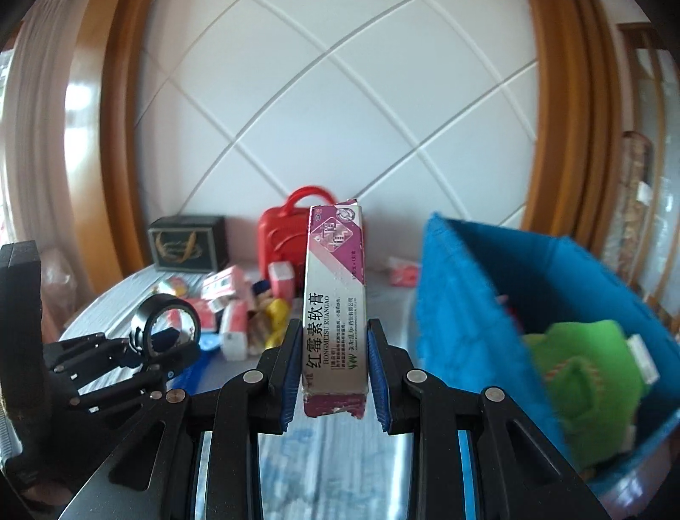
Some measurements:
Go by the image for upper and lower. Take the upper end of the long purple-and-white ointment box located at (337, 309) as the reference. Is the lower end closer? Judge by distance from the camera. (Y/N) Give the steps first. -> Ends: lower (333, 418); upper (340, 200)
Axis, upper to lower (right, down, forward): [-0.02, 0.89, -0.46]
Result: Y
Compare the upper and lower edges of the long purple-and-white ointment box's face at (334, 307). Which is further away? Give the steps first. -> Normal (right, down, forward): [-0.03, -0.47, -0.88]
Result: upper
